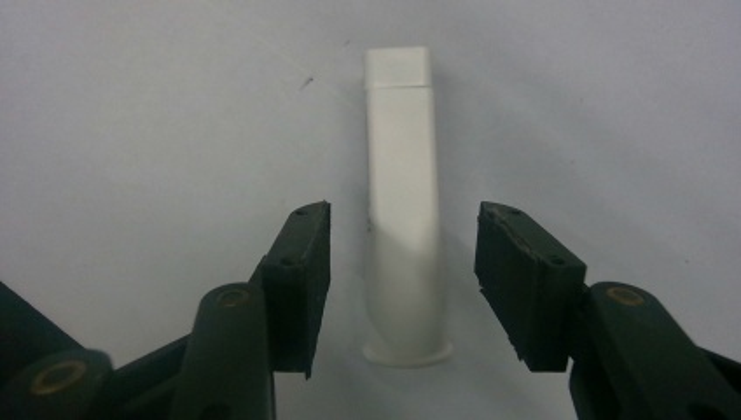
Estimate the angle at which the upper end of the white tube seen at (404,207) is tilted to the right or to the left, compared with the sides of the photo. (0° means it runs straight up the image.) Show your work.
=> Ends: upper (400,47); lower (408,366)
Result: left by 1 degree
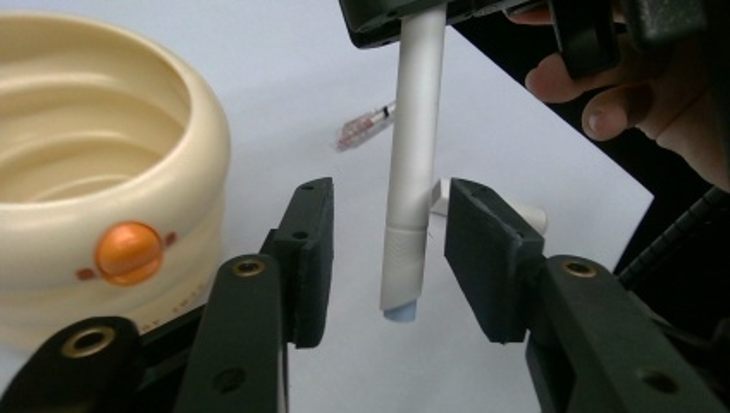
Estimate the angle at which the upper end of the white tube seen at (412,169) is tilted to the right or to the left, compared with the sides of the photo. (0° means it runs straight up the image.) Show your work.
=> Ends: upper (426,5); lower (398,320)
Result: right by 5 degrees
